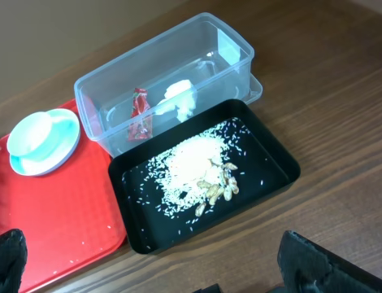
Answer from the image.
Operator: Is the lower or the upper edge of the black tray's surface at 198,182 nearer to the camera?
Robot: Lower.
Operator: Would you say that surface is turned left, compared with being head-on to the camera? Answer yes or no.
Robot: Yes.
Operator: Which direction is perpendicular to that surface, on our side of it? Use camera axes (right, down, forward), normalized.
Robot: x=-0.20, y=-0.53, z=-0.82
